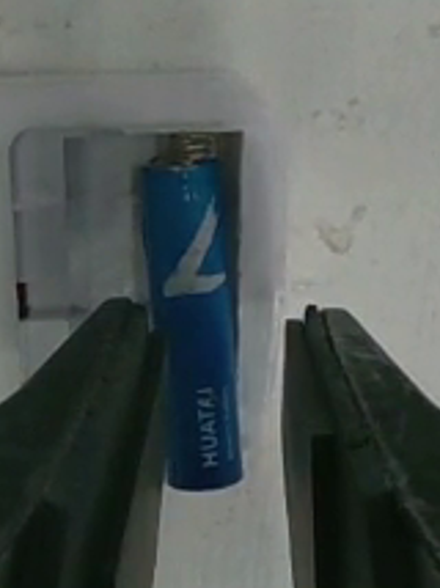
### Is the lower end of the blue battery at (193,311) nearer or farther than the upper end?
farther

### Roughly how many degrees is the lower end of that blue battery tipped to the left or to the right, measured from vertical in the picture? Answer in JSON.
{"direction": "right", "degrees": 5}

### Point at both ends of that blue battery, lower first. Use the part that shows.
(210,490) and (176,136)

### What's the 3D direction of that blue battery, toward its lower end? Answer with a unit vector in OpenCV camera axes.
[0.08, 0.94, 0.34]

